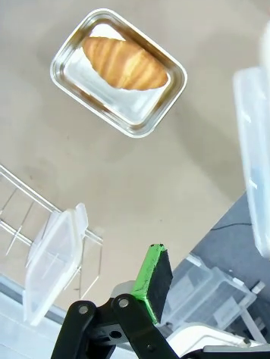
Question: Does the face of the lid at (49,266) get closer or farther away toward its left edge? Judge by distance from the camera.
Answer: farther away

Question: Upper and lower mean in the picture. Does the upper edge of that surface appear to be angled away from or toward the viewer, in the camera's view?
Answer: away from the viewer

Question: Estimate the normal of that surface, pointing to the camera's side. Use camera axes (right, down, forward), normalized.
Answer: [-0.74, -0.49, -0.45]

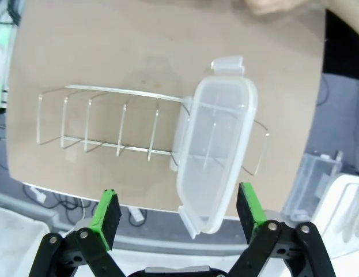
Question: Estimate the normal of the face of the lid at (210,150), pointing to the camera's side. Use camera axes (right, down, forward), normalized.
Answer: [-0.94, -0.09, -0.33]

